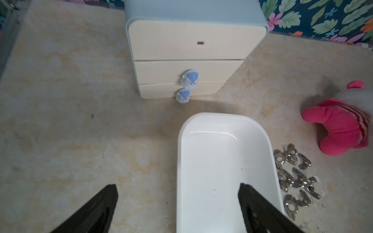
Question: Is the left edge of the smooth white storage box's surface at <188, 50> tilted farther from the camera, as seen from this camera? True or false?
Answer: False.

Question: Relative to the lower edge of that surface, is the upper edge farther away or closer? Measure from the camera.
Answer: Closer.

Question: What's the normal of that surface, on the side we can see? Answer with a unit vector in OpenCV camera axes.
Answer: (0.18, 0.93, -0.33)

